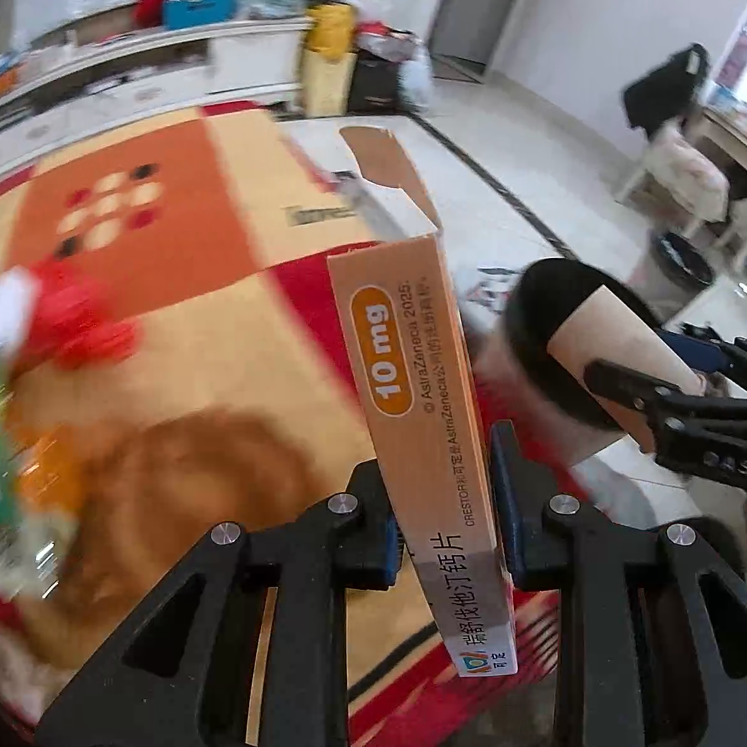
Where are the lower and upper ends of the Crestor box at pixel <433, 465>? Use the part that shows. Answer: <496, 677> and <380, 244>
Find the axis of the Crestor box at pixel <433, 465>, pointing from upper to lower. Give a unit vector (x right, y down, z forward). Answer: [0.25, 0.92, 0.29]
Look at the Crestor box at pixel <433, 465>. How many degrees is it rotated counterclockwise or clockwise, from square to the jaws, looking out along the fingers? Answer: counterclockwise by 12 degrees
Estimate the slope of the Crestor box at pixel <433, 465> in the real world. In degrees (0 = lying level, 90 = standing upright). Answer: 45 degrees
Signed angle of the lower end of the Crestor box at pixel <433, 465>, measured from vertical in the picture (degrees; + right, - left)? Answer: 15
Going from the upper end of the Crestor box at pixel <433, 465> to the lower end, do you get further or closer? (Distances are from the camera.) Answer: further
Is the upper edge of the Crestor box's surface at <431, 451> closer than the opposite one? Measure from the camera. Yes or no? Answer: yes
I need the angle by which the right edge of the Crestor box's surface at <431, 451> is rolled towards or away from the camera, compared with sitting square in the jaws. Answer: 0 degrees
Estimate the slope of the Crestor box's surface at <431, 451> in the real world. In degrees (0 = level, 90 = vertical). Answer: 56 degrees
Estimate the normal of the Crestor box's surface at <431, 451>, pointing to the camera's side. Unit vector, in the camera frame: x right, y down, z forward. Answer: [-0.17, 0.34, -0.92]
